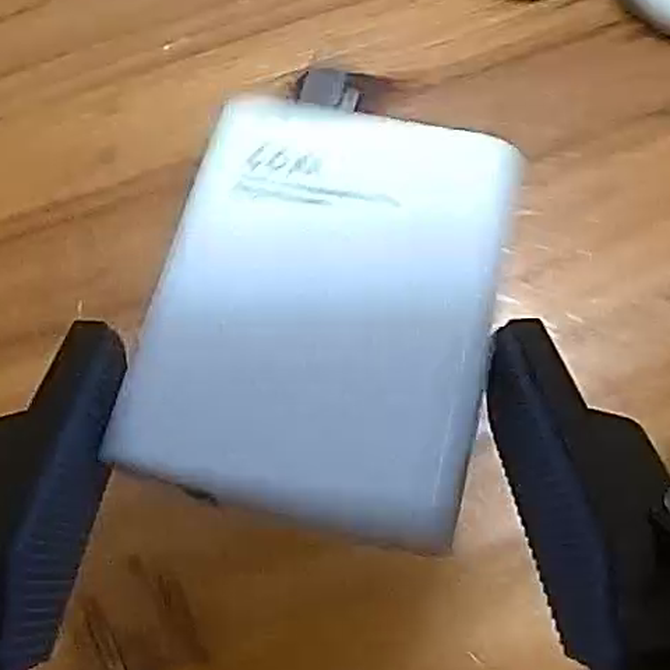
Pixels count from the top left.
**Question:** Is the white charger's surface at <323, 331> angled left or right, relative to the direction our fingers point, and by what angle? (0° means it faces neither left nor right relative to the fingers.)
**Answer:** Left by 6°.

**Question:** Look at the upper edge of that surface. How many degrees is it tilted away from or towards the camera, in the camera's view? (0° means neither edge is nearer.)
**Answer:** Away by 12°.

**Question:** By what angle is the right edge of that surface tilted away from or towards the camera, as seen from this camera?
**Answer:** Towards by 2°.

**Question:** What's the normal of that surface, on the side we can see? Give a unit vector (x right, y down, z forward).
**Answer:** (-0.02, -0.20, -0.98)

